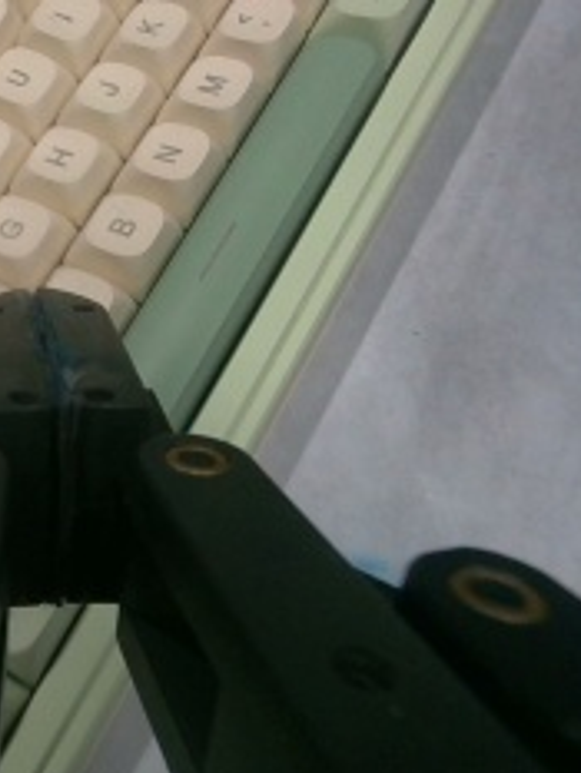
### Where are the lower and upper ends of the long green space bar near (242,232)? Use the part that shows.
(143,408) and (360,20)

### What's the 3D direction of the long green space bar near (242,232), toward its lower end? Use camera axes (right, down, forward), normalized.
[-0.38, 0.82, -0.42]

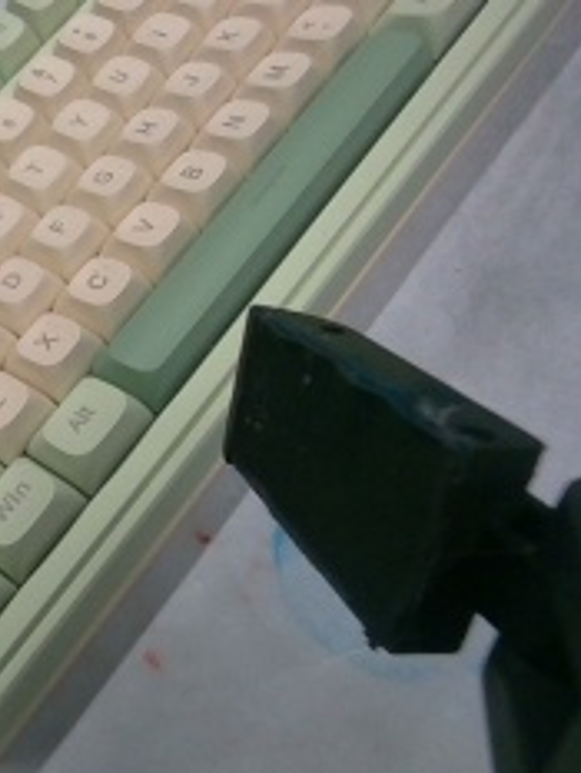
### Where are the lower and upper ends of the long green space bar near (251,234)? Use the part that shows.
(119,392) and (417,36)

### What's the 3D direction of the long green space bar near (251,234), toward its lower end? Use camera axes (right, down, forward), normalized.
[-0.51, 0.72, -0.47]

